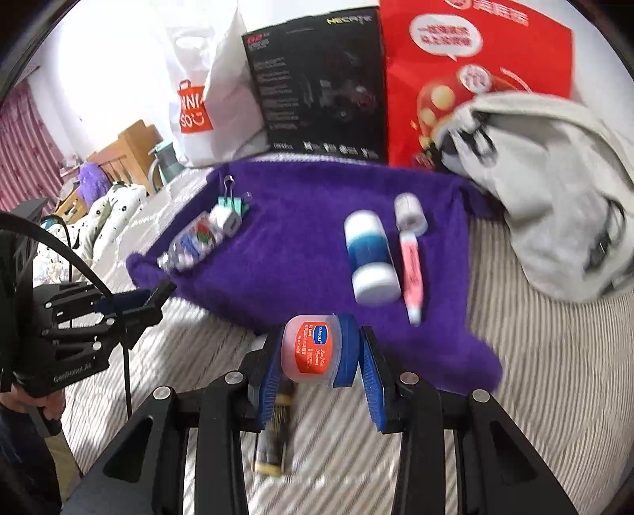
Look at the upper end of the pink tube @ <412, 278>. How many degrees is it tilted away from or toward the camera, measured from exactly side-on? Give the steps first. Ends: upper <409, 231>; lower <414, 326>
Axis, lower to upper (right, down, forward): x=0.16, y=-0.80, z=0.58
Result: 33 degrees away from the camera
